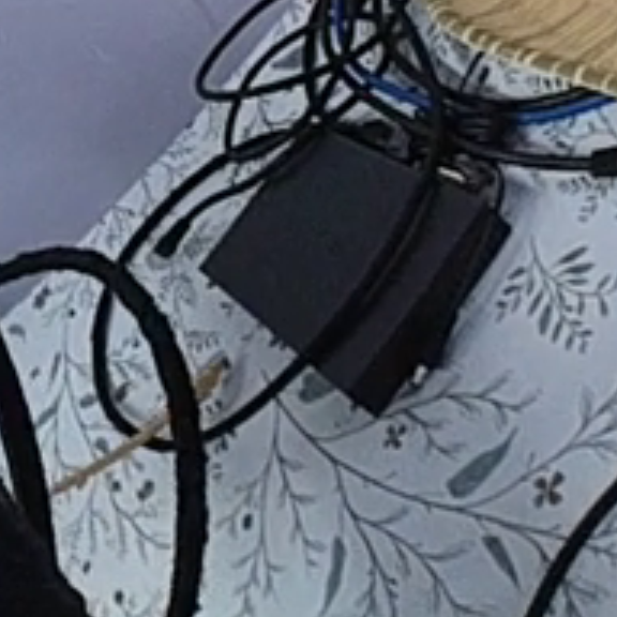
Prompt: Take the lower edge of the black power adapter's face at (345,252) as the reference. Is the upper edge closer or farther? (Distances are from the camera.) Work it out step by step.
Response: Normal (right, down, forward): (-0.61, -0.48, -0.63)
Result: farther

